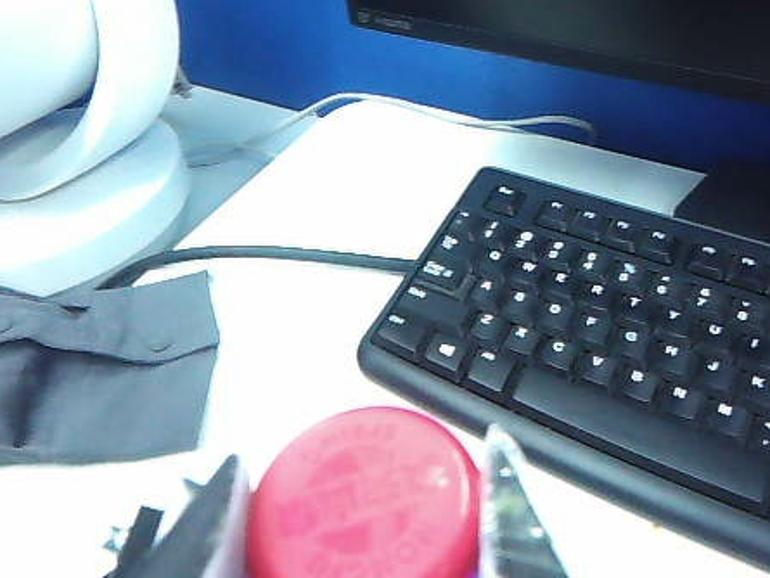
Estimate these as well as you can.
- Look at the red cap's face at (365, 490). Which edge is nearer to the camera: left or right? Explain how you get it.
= Normal (right, down, forward): [-0.12, -0.70, -0.70]
Result: the right edge
